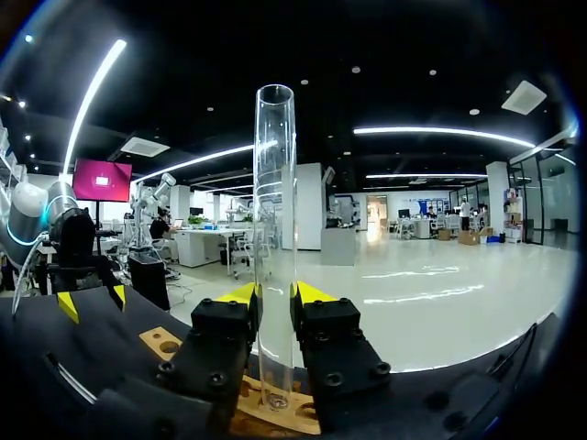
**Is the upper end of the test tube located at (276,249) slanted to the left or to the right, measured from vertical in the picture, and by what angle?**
Left by 1 degree.

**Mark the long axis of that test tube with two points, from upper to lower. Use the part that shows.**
(276,84) and (279,410)

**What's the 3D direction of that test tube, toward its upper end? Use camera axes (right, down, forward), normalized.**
(-0.01, -1.00, 0.02)

